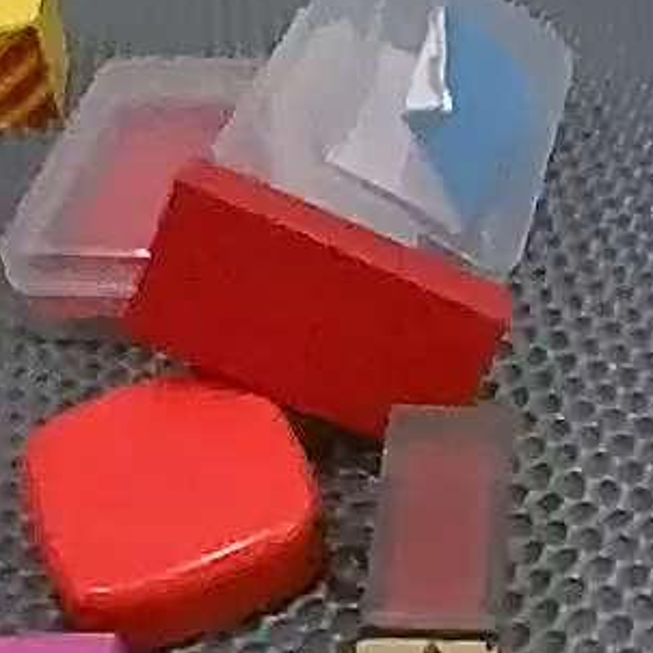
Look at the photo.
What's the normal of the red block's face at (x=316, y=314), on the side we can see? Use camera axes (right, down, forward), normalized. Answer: x=-0.20, y=0.43, z=-0.88
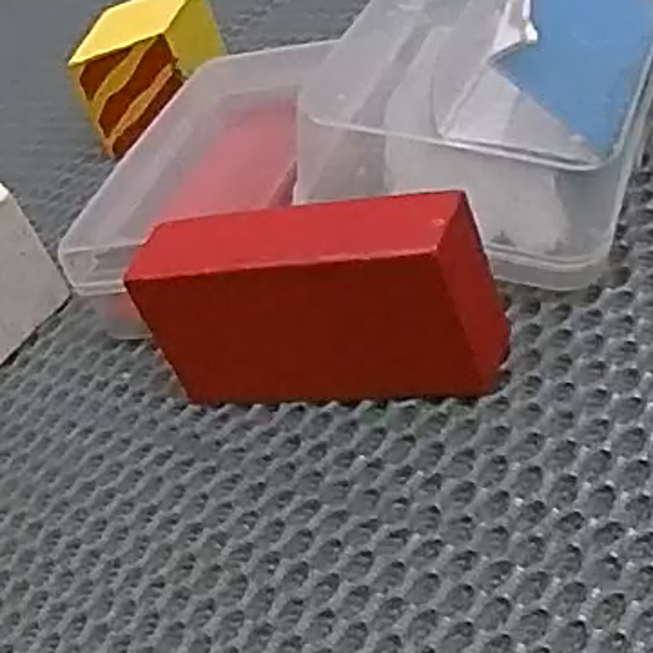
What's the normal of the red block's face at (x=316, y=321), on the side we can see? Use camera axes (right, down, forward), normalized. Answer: x=-0.35, y=0.64, z=-0.68
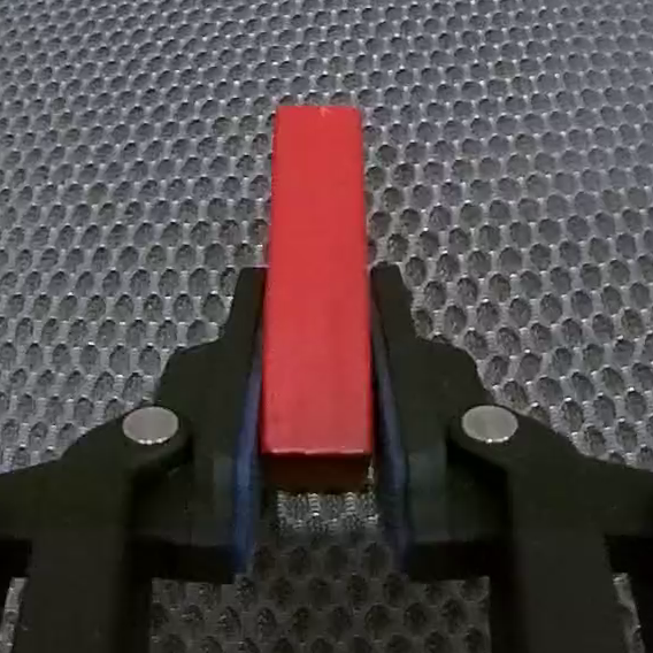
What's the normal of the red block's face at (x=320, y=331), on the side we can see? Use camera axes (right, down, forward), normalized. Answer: x=0.01, y=-0.47, z=-0.88
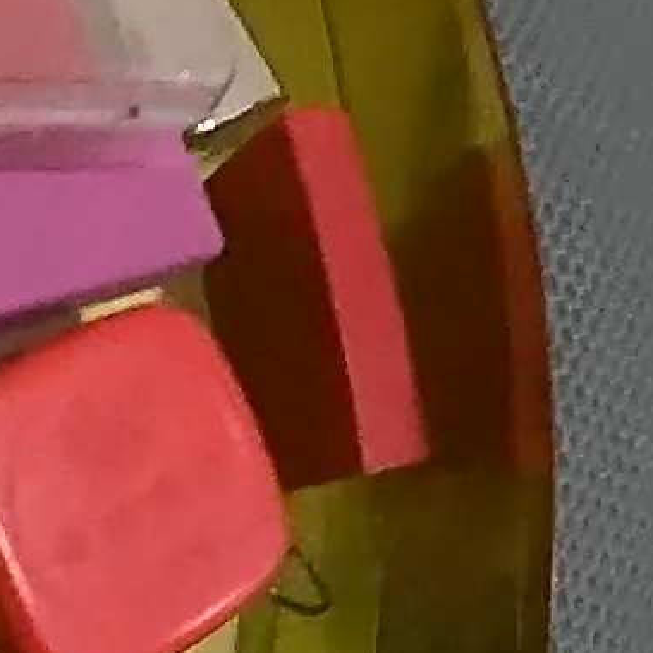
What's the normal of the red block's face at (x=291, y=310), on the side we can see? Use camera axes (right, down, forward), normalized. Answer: x=-0.61, y=0.07, z=-0.79
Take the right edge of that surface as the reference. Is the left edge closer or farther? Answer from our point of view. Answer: Farther
